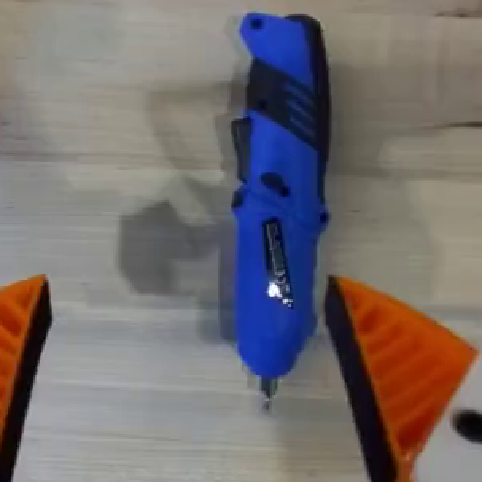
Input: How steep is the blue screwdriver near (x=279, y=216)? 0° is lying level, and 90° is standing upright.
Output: 3 deg
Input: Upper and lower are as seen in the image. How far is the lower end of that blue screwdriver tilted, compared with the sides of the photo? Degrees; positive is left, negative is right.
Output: 3
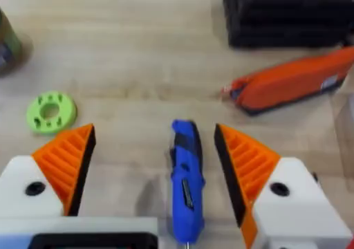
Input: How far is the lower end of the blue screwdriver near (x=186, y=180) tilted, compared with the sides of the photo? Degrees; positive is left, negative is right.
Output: -2
